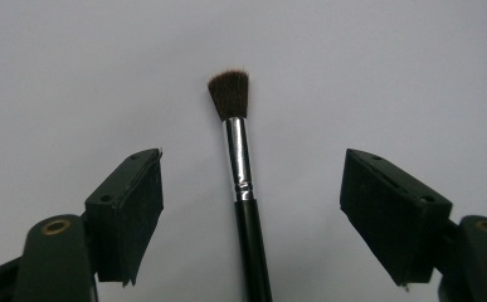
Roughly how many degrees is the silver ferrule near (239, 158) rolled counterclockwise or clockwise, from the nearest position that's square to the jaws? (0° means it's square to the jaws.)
9° counterclockwise
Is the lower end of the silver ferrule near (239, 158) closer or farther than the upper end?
Closer
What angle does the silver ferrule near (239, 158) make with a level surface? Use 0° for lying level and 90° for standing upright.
1°
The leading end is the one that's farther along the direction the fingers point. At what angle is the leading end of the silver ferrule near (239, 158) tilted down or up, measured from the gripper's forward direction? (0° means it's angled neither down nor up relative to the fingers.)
55° up
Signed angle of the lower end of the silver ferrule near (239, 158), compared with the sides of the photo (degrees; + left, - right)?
-8
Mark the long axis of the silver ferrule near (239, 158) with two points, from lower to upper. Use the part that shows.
(245, 200) and (232, 117)
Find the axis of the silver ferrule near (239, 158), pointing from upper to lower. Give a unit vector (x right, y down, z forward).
[0.15, 0.95, -0.29]
